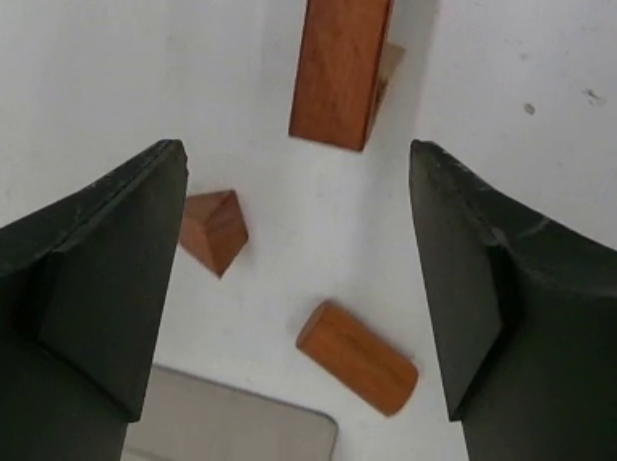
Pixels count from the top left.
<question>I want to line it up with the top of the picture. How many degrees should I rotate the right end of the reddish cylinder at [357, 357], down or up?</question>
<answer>turn it up by 39 deg</answer>
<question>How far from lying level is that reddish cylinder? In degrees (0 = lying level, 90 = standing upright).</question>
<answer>1 deg</answer>
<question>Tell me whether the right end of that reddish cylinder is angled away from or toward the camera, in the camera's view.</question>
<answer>away</answer>
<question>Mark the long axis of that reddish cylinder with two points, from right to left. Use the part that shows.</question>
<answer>[408, 398] and [309, 318]</answer>
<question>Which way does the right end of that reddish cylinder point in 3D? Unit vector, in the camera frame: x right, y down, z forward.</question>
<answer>[0.78, 0.62, 0.08]</answer>
